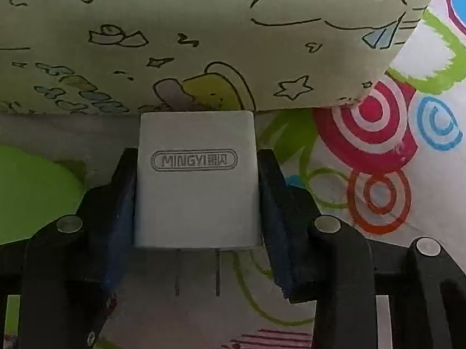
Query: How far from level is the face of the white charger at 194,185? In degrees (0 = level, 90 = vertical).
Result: 1 degree
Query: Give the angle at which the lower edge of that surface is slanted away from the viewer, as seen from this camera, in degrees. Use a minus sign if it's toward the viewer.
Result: -12
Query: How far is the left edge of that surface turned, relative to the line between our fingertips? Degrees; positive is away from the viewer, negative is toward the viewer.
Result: 2
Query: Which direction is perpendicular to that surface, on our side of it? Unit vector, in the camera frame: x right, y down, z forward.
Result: x=0.06, y=-0.24, z=-0.97
